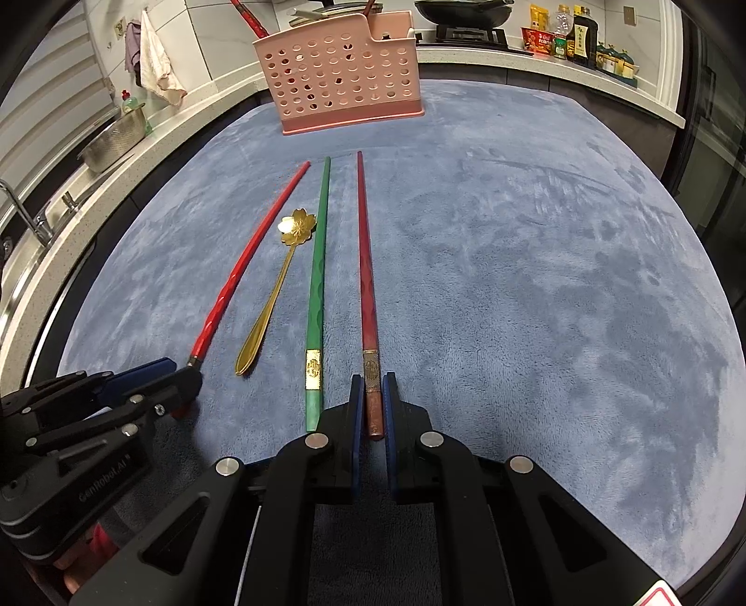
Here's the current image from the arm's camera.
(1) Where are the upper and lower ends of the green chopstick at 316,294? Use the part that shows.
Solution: 328,157 and 314,432
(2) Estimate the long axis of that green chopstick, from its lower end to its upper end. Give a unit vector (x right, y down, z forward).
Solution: [-0.08, -0.80, 0.59]
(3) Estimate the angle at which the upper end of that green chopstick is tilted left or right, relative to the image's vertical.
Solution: right by 3 degrees
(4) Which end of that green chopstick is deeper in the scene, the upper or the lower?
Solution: upper
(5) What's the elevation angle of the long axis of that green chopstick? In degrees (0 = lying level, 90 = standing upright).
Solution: 1 degree
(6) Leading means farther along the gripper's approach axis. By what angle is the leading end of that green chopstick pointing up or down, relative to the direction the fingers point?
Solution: up by 41 degrees
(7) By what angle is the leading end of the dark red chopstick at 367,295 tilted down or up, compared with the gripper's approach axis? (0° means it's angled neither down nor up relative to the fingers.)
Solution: up by 41 degrees
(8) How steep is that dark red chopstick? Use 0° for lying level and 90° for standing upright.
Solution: 1 degree
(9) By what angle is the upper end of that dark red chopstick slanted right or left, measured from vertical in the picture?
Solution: left by 3 degrees
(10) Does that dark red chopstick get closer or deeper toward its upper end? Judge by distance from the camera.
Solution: deeper
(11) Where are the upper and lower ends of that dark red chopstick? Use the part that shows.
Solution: 359,151 and 376,440
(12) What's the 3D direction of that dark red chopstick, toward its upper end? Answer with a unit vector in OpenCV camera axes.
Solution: [-0.06, -0.81, 0.59]
